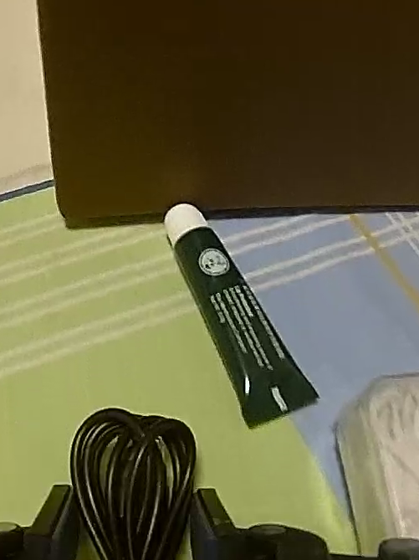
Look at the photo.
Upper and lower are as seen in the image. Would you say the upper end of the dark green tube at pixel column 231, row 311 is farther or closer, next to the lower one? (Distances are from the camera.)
farther

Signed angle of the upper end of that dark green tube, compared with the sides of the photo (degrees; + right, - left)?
-27

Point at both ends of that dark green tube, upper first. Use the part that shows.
column 175, row 205 and column 286, row 419

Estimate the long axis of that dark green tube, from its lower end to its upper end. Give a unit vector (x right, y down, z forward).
(-0.42, -0.81, 0.41)

